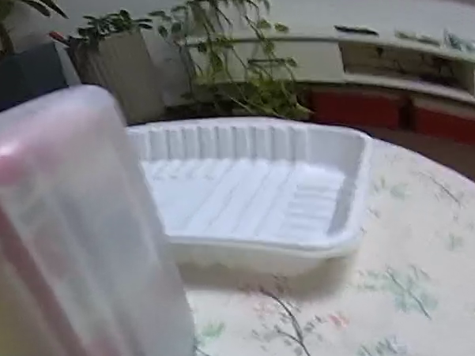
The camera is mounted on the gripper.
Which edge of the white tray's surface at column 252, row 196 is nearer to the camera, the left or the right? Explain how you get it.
Normal (right, down, forward): (-0.14, -0.91, -0.40)
Result: right
